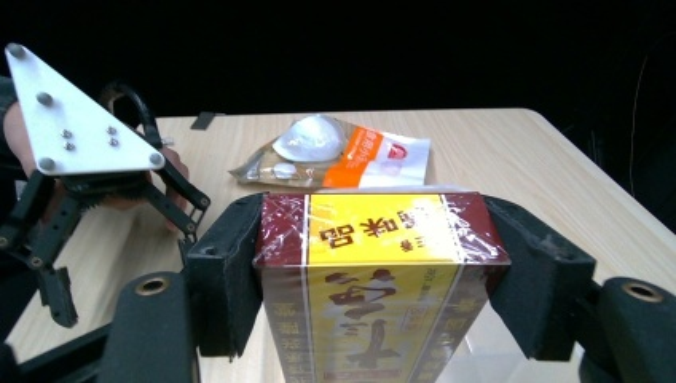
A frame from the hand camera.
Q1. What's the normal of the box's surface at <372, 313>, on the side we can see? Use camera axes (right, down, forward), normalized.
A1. (0.04, 0.66, -0.75)

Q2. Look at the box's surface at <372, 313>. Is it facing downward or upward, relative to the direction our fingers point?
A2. Downward

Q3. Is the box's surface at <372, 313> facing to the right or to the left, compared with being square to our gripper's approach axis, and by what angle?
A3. 2° to the right

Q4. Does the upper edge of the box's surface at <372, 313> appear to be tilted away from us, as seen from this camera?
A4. No

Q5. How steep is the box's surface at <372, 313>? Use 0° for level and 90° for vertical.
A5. 90°

